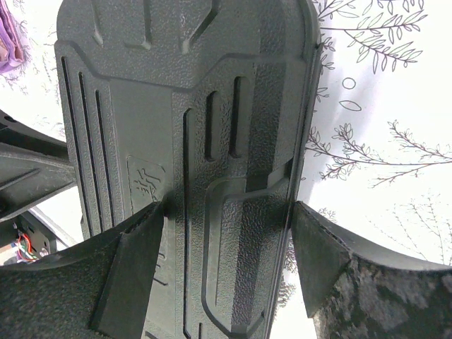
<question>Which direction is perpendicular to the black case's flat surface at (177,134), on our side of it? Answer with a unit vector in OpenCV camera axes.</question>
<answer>[-0.53, 0.27, -0.80]</answer>
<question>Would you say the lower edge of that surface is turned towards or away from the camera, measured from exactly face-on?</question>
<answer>away from the camera</answer>
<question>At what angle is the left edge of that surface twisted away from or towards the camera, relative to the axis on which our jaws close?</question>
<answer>31° away from the camera</answer>
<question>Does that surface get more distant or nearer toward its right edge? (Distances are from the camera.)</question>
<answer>nearer</answer>
